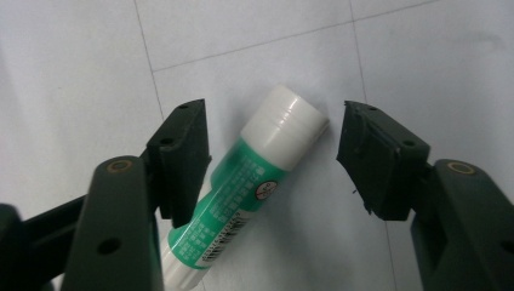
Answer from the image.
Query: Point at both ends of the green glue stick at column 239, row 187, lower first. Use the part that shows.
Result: column 167, row 287 and column 302, row 99
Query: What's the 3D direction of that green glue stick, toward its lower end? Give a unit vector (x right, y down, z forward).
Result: (-0.57, 0.80, 0.18)
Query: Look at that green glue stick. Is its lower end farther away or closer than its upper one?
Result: Farther away.
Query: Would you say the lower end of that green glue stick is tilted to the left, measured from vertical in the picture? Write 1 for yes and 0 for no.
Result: 1
